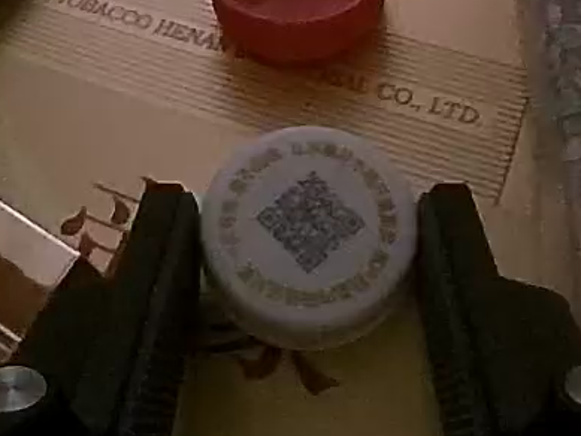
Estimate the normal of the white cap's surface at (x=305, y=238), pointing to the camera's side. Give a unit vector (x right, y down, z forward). x=-0.04, y=-0.33, z=-0.94
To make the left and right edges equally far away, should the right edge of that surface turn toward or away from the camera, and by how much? turn it 2° away from the camera
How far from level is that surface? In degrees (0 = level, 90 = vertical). 5°
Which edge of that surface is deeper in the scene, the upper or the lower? upper
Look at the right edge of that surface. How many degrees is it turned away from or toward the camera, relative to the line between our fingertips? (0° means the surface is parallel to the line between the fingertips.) 1° toward
